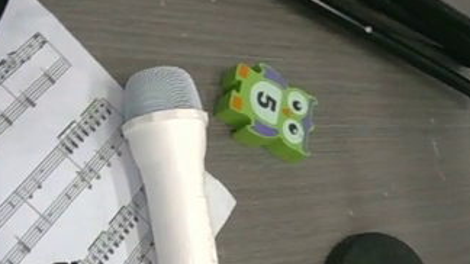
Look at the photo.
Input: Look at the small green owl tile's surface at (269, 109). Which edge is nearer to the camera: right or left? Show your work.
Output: Normal (right, down, forward): [0.56, -0.32, -0.77]
Result: the left edge
